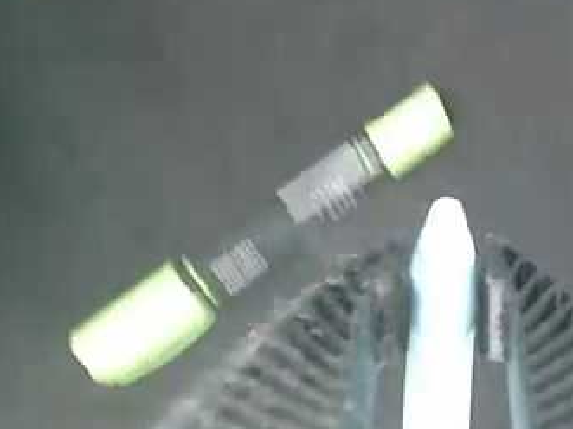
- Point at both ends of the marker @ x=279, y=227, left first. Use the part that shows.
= x=91, y=375 and x=442, y=99
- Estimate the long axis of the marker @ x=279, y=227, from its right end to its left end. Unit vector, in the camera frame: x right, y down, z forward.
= x=-0.76, y=0.62, z=0.19
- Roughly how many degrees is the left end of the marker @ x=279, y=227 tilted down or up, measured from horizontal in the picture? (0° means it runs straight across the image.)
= down by 38 degrees
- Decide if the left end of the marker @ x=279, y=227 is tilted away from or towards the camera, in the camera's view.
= away from the camera
